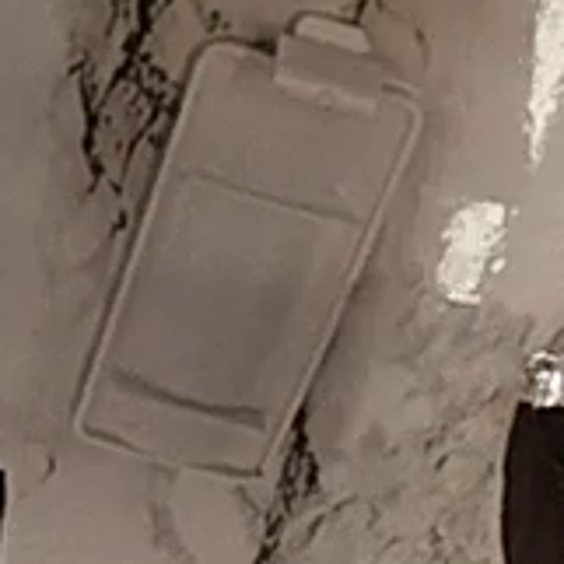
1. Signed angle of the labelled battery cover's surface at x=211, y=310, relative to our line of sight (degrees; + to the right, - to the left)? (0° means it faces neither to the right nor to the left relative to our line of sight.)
-5
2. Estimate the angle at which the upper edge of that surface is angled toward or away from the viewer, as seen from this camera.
toward the viewer by 37°
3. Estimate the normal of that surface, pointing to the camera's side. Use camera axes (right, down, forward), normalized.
(-0.01, 0.58, -0.82)
